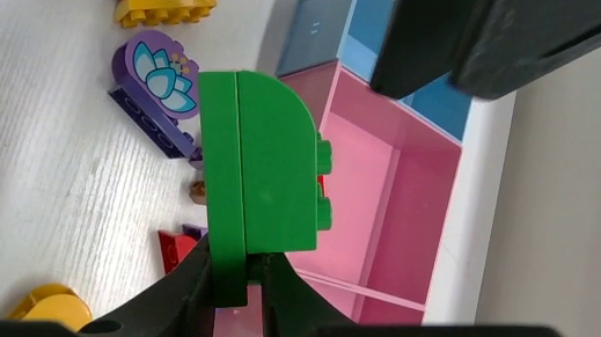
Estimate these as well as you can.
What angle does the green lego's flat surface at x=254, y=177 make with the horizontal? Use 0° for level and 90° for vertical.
36°

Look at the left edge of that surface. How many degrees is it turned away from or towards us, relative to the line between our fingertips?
1° away from us

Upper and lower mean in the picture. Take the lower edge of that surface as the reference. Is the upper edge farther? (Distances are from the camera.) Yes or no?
no

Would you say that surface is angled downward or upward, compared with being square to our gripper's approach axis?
upward

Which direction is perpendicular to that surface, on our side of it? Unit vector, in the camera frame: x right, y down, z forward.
x=0.07, y=0.19, z=-0.98

